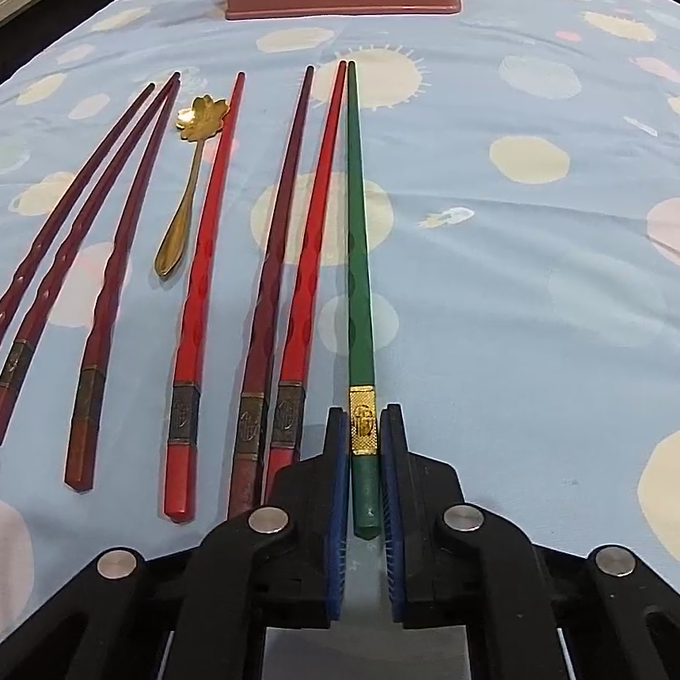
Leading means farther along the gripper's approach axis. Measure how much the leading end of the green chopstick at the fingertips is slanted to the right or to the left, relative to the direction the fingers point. 3° left
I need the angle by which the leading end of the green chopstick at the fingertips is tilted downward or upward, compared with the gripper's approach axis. 36° up
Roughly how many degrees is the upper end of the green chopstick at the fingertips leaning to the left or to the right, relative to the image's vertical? 2° left
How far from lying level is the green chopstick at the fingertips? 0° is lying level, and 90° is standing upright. 2°
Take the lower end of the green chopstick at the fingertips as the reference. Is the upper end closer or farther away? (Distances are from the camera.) farther away
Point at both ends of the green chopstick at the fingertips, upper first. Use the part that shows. 351,62 and 368,538
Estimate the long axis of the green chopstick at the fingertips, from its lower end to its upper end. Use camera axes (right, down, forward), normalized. (-0.01, -0.82, 0.57)
